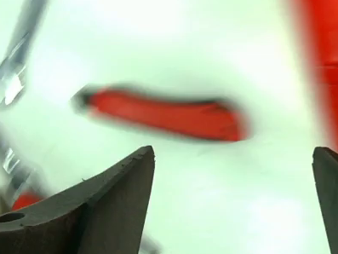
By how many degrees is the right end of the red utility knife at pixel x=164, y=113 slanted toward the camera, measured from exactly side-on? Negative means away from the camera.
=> 16
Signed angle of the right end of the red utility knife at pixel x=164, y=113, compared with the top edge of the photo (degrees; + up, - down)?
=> -10
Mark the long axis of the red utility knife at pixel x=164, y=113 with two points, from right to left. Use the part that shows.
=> x=246, y=128 and x=74, y=96
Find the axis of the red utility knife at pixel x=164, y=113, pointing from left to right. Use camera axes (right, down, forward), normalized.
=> [0.95, 0.19, -0.24]
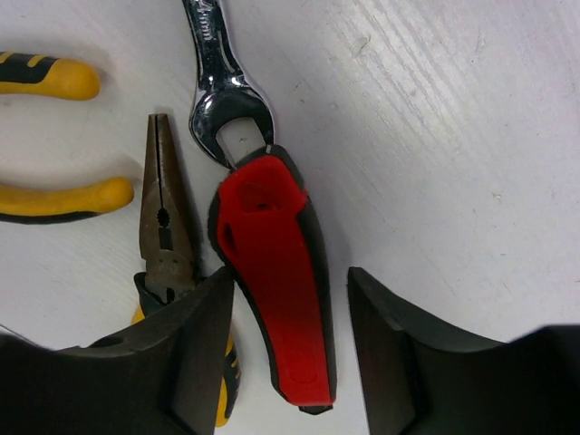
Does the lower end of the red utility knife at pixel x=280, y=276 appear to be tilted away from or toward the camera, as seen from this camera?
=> away from the camera
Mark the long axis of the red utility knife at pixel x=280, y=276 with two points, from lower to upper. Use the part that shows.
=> x=320, y=412 and x=245, y=151
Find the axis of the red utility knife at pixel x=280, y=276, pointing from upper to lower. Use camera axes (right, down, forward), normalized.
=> [0.20, 0.83, 0.52]
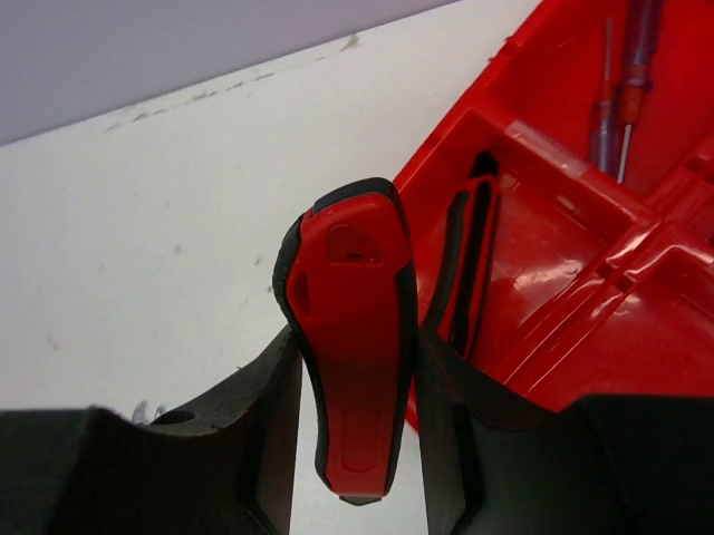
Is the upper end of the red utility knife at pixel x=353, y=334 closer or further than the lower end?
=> closer
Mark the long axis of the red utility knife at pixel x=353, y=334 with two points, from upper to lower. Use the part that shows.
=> x=346, y=179 and x=362, y=504
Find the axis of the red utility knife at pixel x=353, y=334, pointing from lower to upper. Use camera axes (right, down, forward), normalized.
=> [-0.03, -0.80, -0.60]
